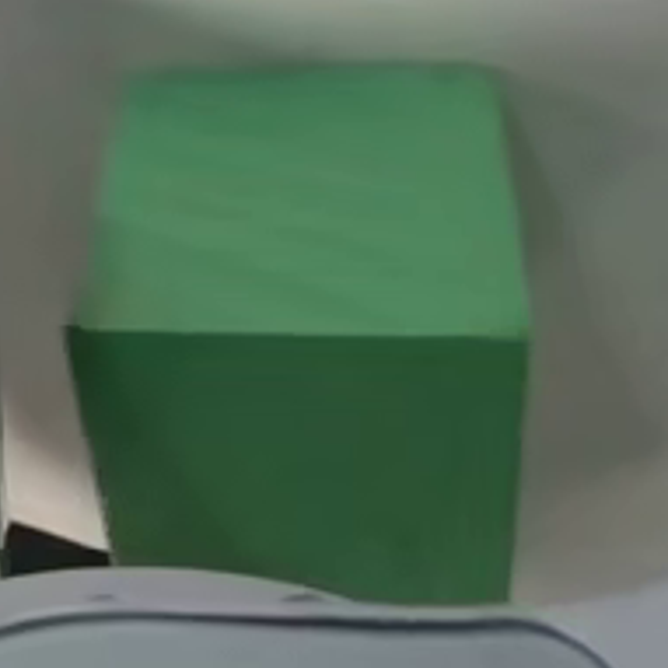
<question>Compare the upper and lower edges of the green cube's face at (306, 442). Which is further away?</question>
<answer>the lower edge</answer>
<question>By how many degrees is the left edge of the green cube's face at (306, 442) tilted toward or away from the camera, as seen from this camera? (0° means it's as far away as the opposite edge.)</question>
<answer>away from the camera by 1 degree</answer>
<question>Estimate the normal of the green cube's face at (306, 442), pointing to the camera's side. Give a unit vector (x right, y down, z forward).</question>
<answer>x=0.01, y=0.66, z=-0.75</answer>
